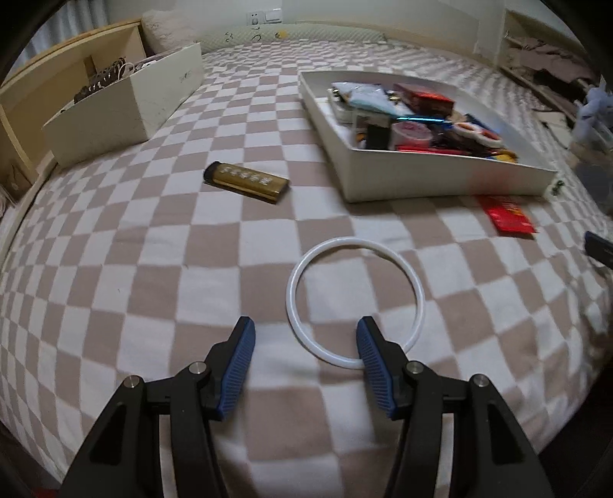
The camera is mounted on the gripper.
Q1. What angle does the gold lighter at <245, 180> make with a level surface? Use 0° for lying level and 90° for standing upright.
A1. 2°

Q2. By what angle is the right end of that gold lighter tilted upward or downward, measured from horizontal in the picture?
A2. downward by 17°

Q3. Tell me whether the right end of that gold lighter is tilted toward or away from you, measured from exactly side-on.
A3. toward me

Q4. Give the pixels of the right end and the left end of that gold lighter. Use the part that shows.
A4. <285, 194> and <205, 168>

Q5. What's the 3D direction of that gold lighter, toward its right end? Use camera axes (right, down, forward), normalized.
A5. x=0.89, y=0.39, z=-0.23

